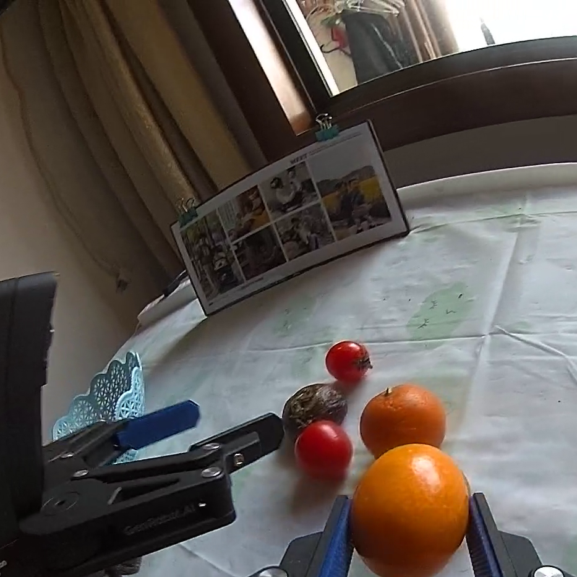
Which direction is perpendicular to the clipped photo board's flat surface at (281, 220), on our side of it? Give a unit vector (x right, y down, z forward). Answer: [-0.38, 0.20, -0.90]
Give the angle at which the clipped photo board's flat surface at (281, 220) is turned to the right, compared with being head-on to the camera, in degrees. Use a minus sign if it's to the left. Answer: -24
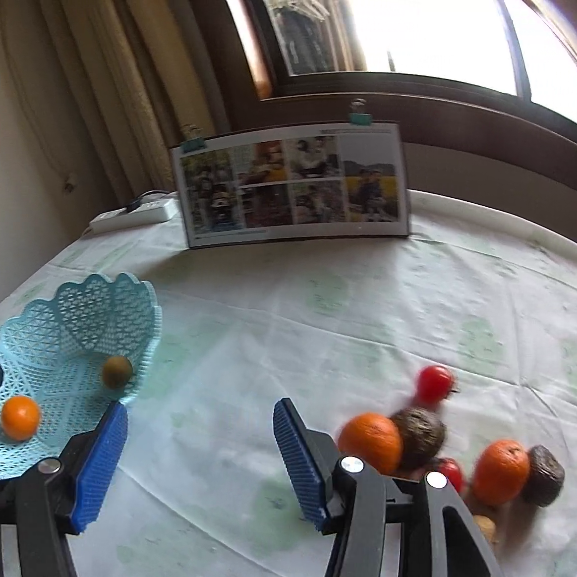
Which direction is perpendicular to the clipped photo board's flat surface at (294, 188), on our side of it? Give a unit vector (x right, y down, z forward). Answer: [-0.08, 0.32, -0.94]
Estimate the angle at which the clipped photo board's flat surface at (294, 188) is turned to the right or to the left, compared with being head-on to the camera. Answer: left by 3°
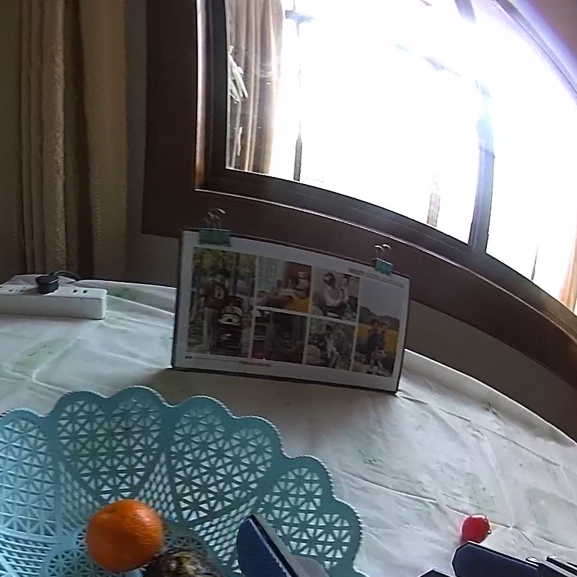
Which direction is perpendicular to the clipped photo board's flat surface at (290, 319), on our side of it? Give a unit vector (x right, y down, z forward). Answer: [0.40, -0.02, -0.92]
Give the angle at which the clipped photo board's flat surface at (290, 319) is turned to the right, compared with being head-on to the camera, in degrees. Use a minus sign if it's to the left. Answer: 24
